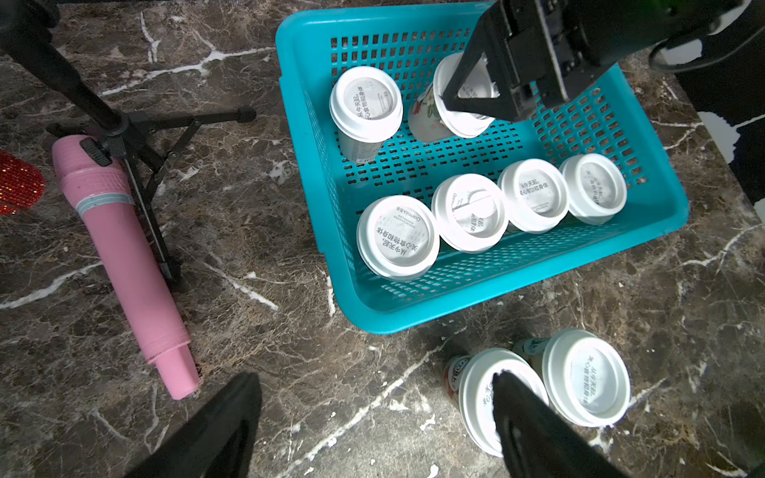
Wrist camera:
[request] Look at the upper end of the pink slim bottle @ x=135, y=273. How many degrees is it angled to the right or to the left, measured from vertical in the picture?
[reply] 24 degrees to the left
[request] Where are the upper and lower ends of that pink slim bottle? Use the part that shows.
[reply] x=73, y=135 and x=189, y=394
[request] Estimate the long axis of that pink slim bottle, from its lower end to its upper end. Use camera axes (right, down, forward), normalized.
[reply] x=-0.48, y=-0.88, z=0.03
